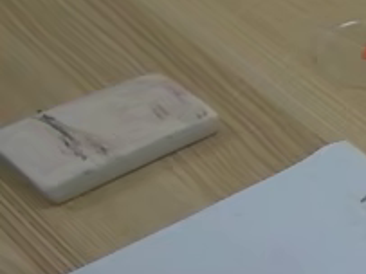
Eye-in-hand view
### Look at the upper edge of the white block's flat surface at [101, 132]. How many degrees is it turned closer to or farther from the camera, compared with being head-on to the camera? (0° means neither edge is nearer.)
55 degrees farther

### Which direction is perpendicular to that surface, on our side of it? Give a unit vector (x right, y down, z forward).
x=-0.22, y=-0.79, z=-0.58

